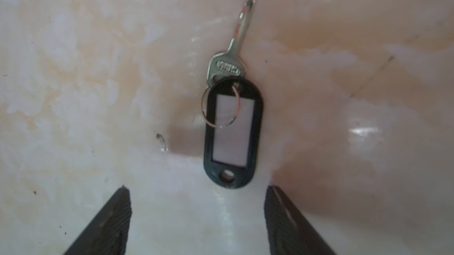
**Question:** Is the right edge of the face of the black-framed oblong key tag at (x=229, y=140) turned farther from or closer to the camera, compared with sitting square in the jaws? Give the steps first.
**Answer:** Normal (right, down, forward): [-0.18, 0.48, -0.86]
Line between the fingertips: [0.99, -0.02, 0.13]
Result: Closer.

